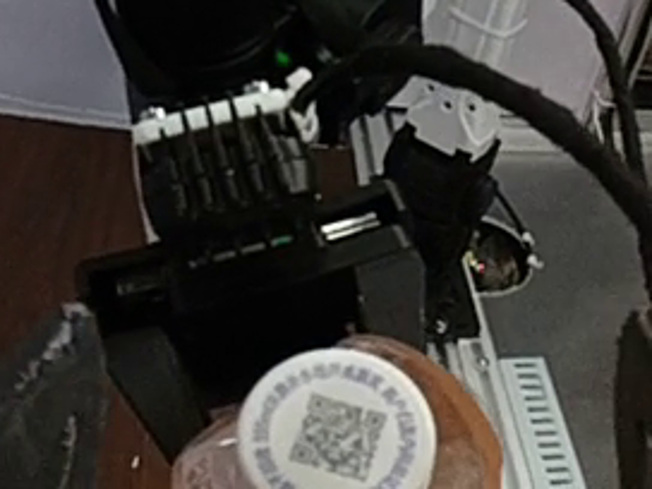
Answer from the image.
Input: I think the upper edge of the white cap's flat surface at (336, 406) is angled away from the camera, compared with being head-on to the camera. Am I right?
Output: yes
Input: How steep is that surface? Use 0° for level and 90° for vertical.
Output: 17°
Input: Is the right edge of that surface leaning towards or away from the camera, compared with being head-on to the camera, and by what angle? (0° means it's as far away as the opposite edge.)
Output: towards the camera by 2°
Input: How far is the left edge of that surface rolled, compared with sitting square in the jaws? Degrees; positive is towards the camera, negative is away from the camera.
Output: -1
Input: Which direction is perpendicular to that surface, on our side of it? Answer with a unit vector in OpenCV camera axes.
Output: [-0.05, -0.52, -0.85]
